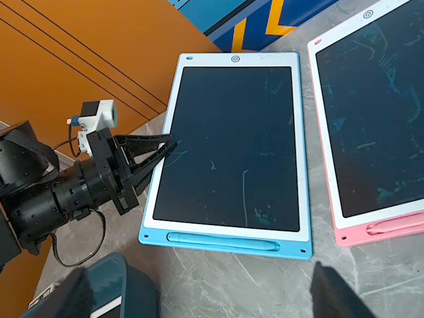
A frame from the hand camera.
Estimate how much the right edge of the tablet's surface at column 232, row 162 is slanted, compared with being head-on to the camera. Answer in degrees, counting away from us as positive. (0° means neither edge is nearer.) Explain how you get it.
Normal (right, down, forward): x=-0.11, y=-0.47, z=-0.88
Result: -4

